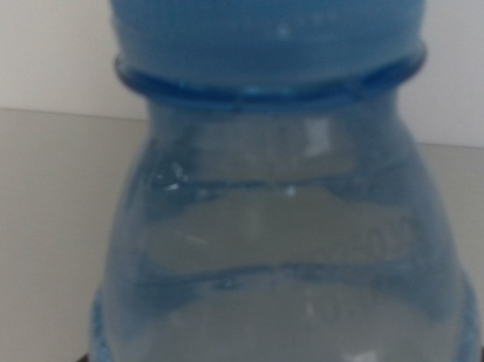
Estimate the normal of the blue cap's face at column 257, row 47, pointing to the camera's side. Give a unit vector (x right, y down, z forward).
x=-0.30, y=0.63, z=-0.72
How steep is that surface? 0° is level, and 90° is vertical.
80°.
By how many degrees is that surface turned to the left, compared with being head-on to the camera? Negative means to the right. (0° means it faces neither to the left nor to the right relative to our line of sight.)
18
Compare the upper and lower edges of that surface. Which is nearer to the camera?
Upper.
